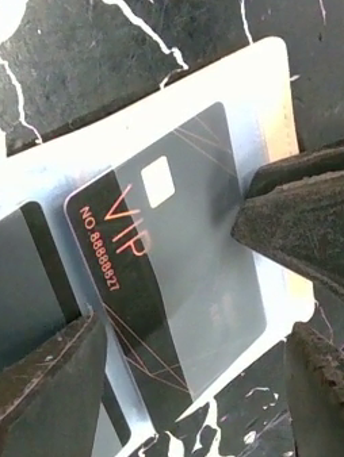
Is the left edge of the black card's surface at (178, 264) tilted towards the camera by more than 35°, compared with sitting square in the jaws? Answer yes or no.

yes

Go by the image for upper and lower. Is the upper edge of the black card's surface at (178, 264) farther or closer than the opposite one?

closer

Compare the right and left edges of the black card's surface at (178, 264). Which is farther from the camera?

right

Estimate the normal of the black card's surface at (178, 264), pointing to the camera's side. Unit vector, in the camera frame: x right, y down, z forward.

[0.65, 0.27, -0.71]

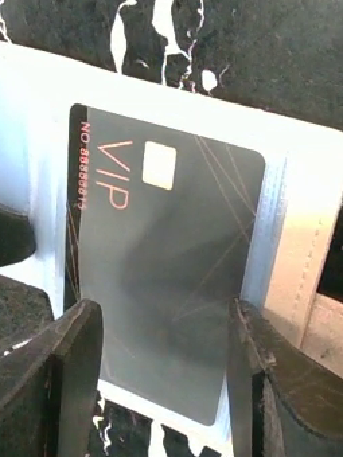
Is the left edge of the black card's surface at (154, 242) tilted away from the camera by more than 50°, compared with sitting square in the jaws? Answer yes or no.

no

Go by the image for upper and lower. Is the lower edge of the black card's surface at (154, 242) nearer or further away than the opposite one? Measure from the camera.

further away

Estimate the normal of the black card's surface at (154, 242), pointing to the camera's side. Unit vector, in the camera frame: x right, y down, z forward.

[-0.49, 0.32, -0.81]

